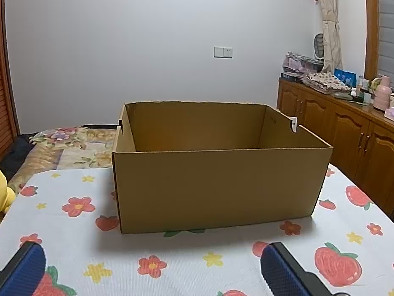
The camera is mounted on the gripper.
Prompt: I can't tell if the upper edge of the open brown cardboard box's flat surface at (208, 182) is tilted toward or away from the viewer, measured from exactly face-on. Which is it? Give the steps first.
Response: Normal (right, down, forward): x=0.21, y=0.43, z=-0.88
Result: toward

